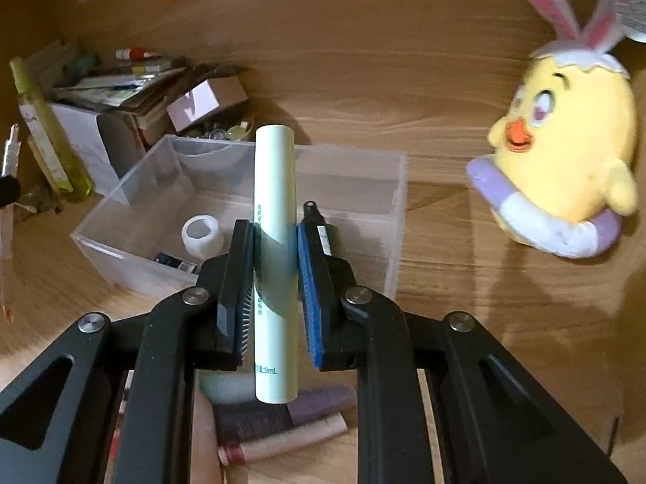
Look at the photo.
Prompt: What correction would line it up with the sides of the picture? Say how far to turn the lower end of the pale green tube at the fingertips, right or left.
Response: Turn it left by 1 degree

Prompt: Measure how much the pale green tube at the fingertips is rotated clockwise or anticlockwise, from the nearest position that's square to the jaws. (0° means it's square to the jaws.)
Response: Anticlockwise by 1 degree

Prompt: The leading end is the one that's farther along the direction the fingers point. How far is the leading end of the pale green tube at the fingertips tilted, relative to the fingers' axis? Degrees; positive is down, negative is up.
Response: -51

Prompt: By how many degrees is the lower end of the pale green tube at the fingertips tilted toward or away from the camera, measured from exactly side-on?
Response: Toward by 5 degrees

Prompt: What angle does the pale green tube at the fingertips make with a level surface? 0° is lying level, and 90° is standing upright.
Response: 32 degrees

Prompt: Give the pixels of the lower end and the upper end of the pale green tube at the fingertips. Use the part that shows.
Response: (279, 403) and (274, 125)

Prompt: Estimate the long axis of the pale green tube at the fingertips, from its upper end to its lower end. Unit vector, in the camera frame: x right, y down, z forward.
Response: (0.06, 0.99, -0.13)

